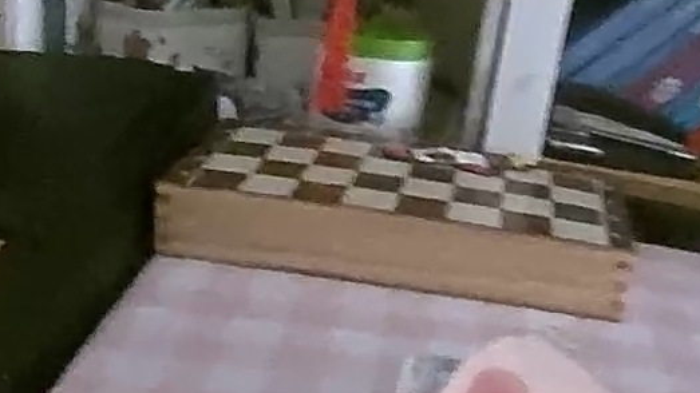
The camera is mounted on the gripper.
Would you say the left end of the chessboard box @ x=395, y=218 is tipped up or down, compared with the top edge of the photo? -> up
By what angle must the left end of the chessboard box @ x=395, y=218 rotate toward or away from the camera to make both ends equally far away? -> turn it 6° toward the camera
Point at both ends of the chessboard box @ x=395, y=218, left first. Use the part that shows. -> x=157, y=186 and x=634, y=258
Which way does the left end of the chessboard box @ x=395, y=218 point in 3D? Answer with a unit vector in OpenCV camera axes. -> (-0.98, -0.16, 0.14)
